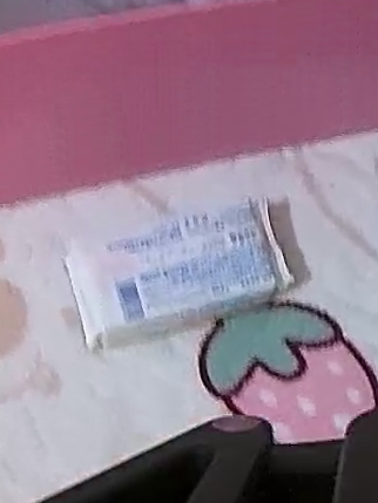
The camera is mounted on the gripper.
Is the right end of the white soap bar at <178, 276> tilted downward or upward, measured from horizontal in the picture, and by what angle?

16° up

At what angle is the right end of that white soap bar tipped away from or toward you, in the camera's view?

4° away

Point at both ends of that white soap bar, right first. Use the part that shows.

<282, 245> and <75, 306>

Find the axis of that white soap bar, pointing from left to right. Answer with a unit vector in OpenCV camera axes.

[0.96, -0.27, 0.08]

